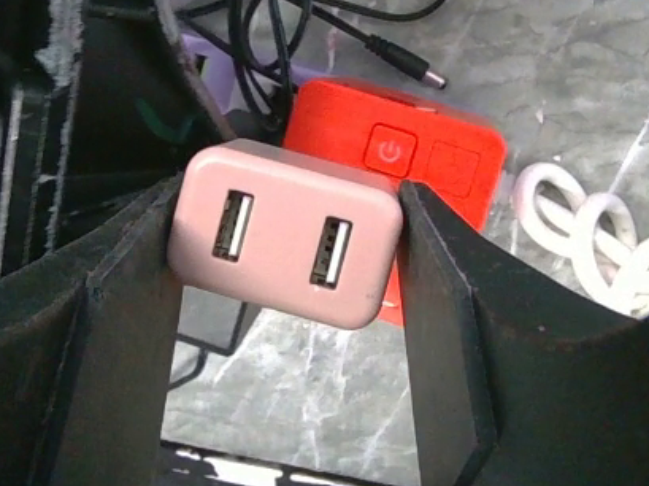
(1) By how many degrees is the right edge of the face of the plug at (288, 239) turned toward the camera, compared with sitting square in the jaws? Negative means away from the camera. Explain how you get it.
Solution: Normal (right, down, forward): x=-0.05, y=0.16, z=-0.99
Line between the fingertips: x=1.00, y=0.00, z=-0.01
Result: 2
